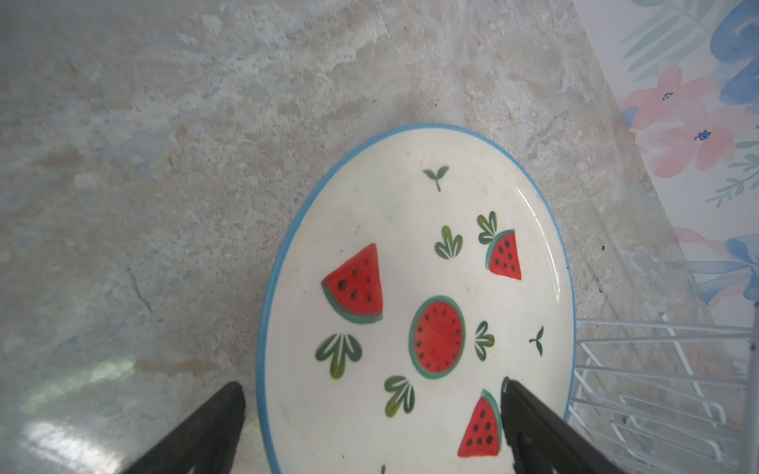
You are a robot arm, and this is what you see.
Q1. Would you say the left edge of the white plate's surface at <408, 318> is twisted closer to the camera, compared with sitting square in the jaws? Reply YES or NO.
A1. YES

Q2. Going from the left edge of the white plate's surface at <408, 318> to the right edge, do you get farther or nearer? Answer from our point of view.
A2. farther

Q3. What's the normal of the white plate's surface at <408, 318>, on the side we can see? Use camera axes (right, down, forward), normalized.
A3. x=0.49, y=-0.08, z=-0.87

